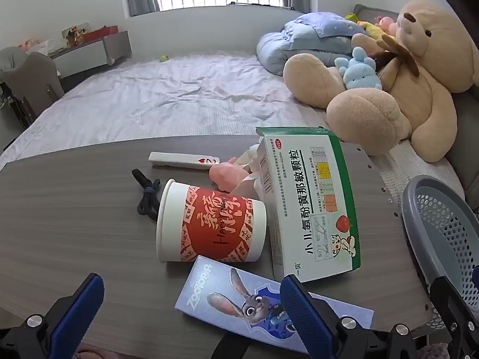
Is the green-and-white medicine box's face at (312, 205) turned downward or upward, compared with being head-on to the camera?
up
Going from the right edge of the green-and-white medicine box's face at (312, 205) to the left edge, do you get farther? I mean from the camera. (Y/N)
N
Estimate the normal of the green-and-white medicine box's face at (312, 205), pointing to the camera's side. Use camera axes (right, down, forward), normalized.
x=0.14, y=-0.29, z=-0.95
